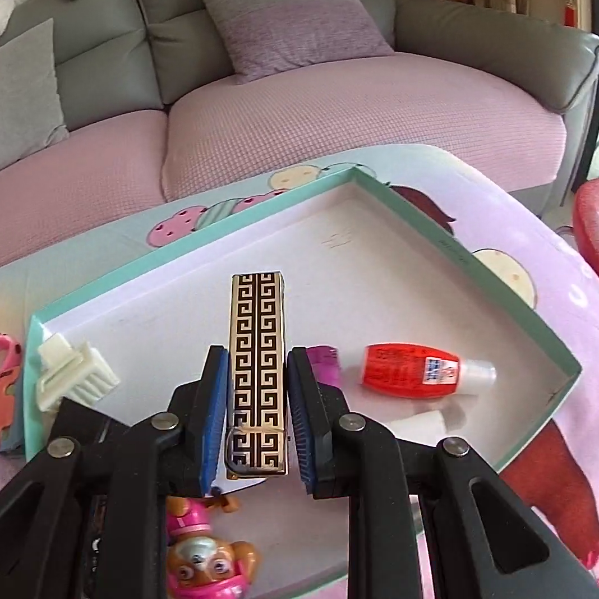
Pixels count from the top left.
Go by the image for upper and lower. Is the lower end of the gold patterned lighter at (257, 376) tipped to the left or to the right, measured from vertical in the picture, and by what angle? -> 1 degree left
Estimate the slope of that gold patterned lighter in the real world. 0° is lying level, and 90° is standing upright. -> 5 degrees
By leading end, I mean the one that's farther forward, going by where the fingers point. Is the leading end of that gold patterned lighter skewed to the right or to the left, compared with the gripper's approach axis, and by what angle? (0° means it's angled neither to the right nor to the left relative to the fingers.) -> 1 degree right
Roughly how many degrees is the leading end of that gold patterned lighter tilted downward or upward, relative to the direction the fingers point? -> 35 degrees up
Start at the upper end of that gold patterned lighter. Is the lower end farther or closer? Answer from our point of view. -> Closer
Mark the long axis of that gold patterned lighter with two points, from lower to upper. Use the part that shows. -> (256, 479) and (258, 271)
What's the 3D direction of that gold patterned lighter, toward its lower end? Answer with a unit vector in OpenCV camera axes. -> (0.06, 0.82, -0.57)
